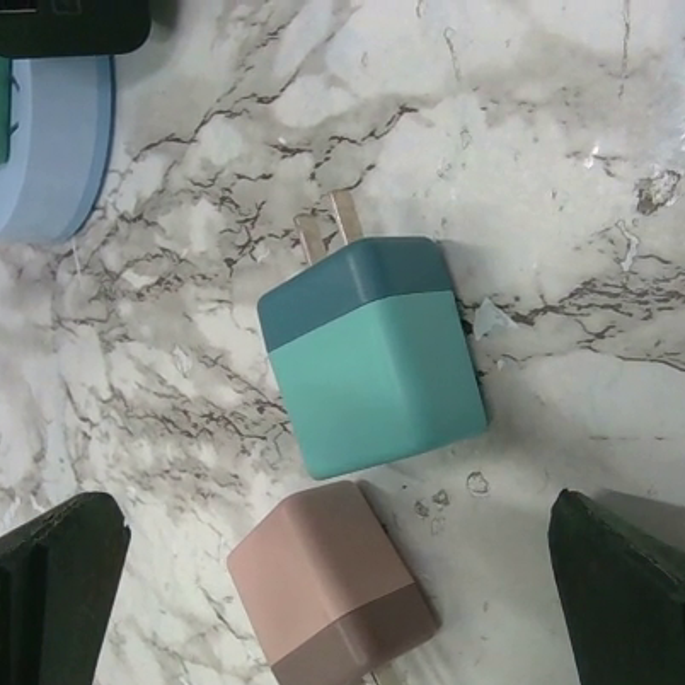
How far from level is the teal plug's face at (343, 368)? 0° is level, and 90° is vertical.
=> 4 degrees.
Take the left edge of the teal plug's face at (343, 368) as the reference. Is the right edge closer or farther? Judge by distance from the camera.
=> Closer.
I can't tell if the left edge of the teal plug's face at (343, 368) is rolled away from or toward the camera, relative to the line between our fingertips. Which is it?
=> Away.
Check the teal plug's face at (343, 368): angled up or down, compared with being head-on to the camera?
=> Down.
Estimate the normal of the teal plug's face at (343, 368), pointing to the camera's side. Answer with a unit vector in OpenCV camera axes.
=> x=-0.67, y=0.14, z=-0.73
